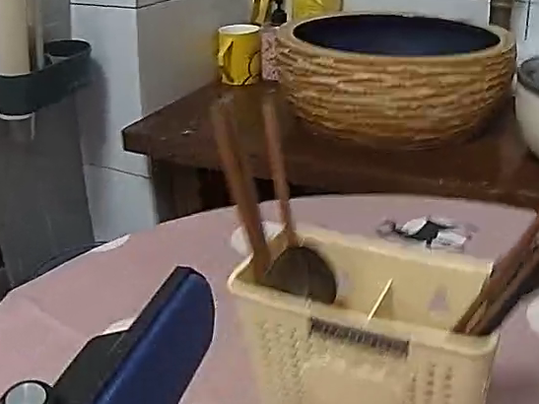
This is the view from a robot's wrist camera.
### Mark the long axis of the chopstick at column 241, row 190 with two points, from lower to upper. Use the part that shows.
column 270, row 278 and column 216, row 101

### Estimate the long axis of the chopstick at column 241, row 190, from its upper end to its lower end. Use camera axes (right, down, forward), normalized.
x=0.27, y=0.92, z=0.29

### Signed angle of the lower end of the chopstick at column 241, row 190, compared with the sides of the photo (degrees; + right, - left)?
17

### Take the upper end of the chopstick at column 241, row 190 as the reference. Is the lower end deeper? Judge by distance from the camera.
Yep

